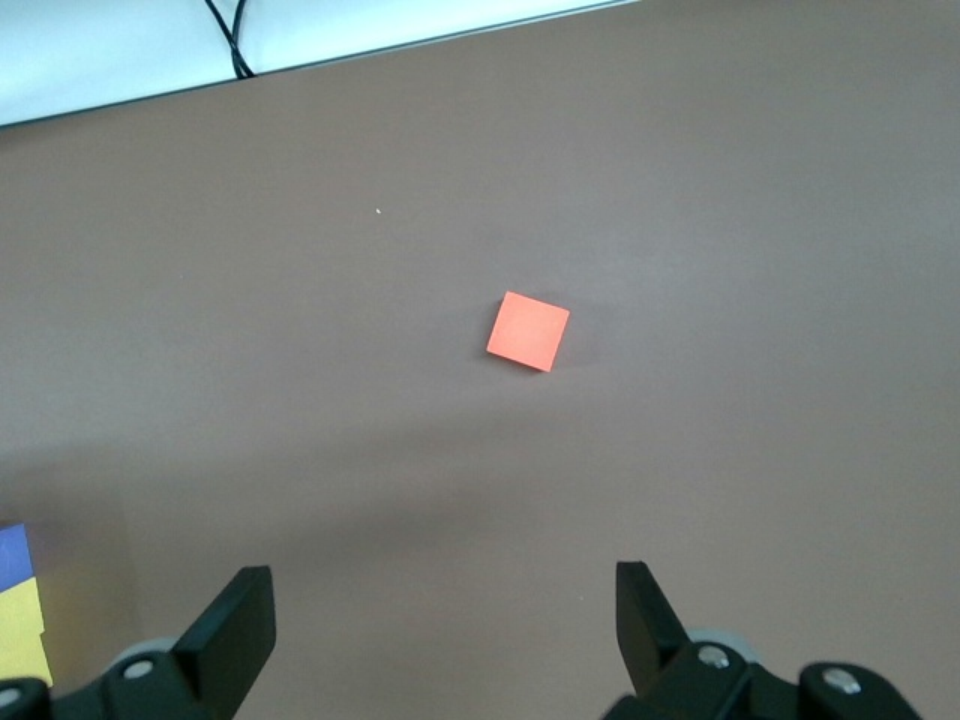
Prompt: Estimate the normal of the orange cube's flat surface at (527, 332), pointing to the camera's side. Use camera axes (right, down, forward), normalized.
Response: x=-0.09, y=0.05, z=-0.99

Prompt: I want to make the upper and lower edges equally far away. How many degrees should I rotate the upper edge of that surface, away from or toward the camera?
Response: 0°

